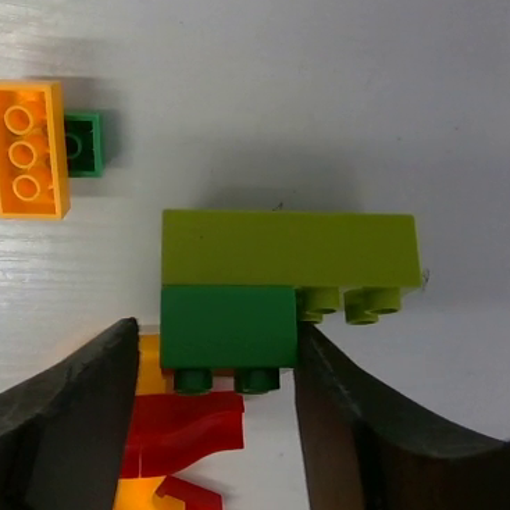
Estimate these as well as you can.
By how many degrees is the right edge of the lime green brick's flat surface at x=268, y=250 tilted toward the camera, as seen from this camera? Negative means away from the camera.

-7

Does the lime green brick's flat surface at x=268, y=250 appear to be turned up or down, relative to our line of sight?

Up

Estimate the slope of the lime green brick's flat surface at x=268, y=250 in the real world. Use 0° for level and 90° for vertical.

36 degrees

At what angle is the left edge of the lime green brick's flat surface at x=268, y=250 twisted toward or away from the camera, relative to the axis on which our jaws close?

Toward by 4 degrees

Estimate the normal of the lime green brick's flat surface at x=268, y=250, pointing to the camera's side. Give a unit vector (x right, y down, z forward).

[0.10, -0.23, -0.97]

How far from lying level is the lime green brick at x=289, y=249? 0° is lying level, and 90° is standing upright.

2 degrees

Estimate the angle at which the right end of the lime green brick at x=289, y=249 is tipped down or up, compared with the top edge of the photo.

Down by 1 degree

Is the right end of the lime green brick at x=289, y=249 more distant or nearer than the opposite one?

More distant

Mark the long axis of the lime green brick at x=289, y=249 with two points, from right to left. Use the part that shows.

x=422, y=252 and x=162, y=247

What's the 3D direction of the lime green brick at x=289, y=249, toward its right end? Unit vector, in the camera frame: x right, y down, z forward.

[0.99, 0.02, 0.11]

